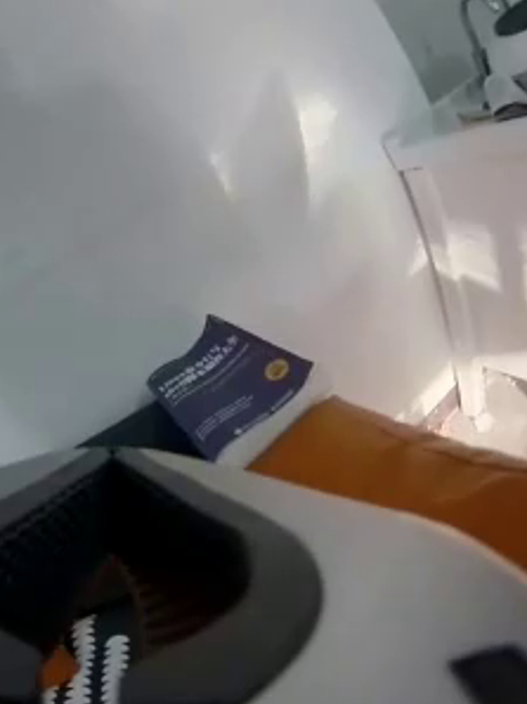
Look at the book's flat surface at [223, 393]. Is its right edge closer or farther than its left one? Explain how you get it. Normal (right, down, forward): [-0.38, -0.74, -0.55]
Result: Closer.
